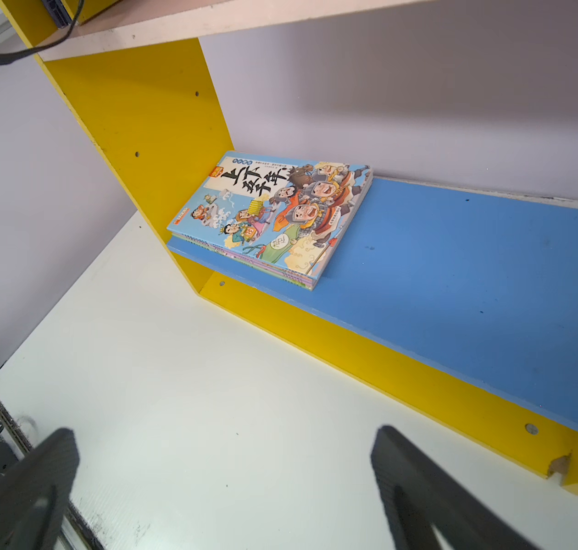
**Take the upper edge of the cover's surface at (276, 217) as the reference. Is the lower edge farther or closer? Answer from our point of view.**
Closer

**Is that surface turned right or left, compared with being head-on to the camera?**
Left

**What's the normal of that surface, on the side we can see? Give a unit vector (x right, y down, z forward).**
x=-0.15, y=-0.57, z=-0.81

